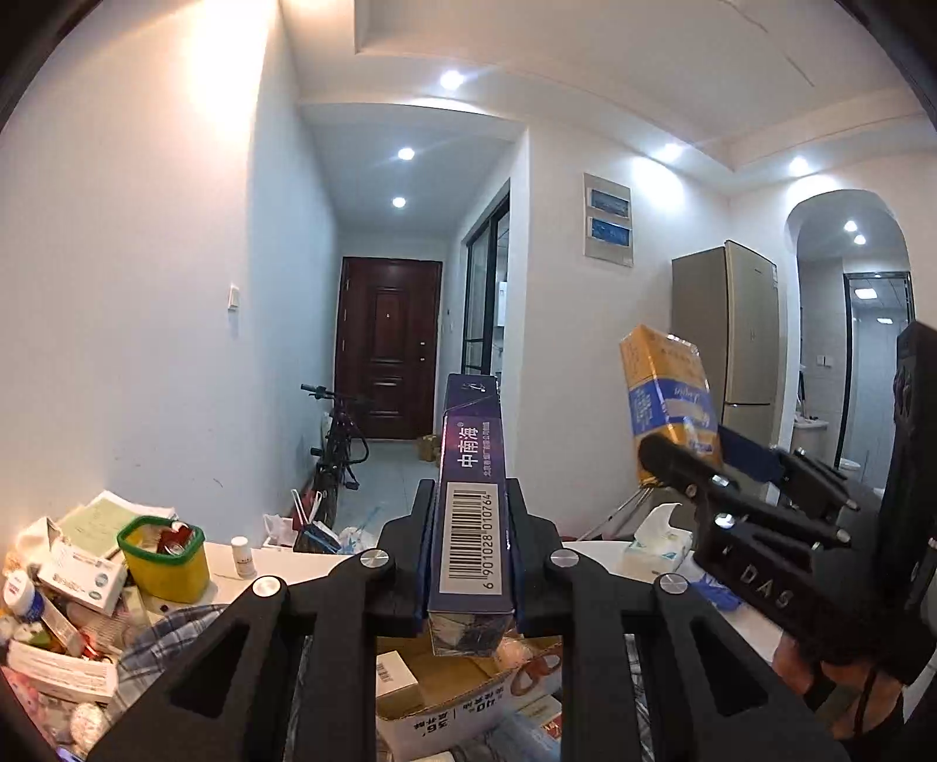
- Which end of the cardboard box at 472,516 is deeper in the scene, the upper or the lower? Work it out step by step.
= Ends: upper 474,374; lower 469,655
Axis, lower to upper (right, down, forward): [0.02, -0.56, 0.83]
Result: Upper.
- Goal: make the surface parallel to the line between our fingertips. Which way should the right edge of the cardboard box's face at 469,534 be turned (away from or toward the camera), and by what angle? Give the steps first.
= Normal (right, down, forward): [0.01, -0.84, -0.54]
Line between the fingertips: [1.00, 0.01, 0.01]
Result: 0°.
